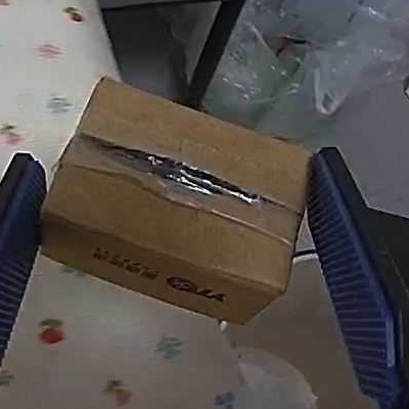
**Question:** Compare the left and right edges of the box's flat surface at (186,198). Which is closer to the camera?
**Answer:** left

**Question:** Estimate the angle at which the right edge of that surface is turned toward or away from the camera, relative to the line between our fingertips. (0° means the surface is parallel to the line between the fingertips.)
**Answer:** away by 10°

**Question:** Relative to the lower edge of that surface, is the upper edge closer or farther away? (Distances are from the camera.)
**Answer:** farther away

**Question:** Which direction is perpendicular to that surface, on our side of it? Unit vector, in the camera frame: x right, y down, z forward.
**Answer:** (0.24, -0.32, -0.92)

